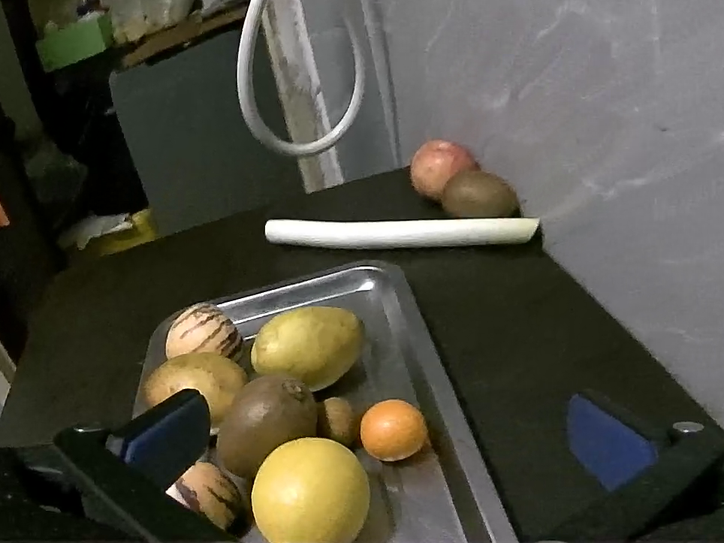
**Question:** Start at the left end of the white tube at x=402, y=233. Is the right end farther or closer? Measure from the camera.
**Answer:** closer

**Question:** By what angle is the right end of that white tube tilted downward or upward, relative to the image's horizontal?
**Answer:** upward by 1 deg

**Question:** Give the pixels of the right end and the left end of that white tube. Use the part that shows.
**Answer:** x=538, y=232 and x=265, y=236

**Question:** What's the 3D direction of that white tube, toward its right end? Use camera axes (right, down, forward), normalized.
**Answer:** x=0.94, y=0.00, z=-0.34

